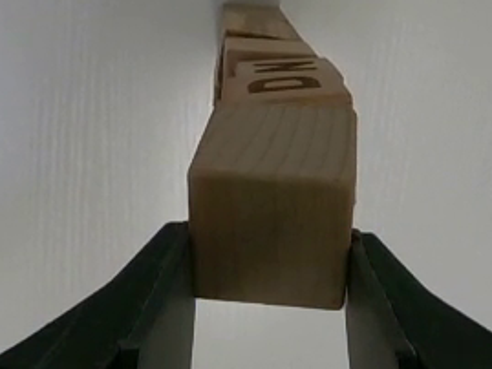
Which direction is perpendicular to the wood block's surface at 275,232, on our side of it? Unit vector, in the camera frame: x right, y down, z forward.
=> x=-0.10, y=0.47, z=-0.88
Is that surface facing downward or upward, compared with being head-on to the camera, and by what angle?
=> 32° down
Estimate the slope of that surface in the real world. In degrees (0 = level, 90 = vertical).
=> 12°
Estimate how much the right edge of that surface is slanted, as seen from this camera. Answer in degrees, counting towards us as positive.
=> 4
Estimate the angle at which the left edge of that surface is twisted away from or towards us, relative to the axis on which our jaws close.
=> 4° away
